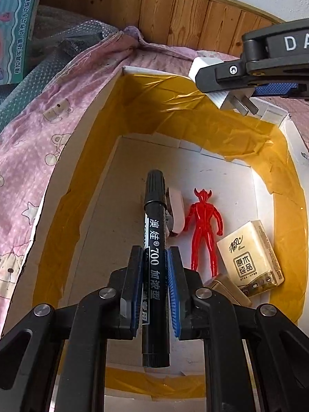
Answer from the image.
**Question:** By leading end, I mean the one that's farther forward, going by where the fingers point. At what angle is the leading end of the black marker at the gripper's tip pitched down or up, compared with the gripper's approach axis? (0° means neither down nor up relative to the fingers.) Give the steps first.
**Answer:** Ends: upper (153, 169); lower (155, 367)
Axis, lower to upper (right, down, forward): [-0.01, -0.81, 0.59]
Fingers: [-0.01, -0.30, 0.95]
Result: Up by 36 degrees

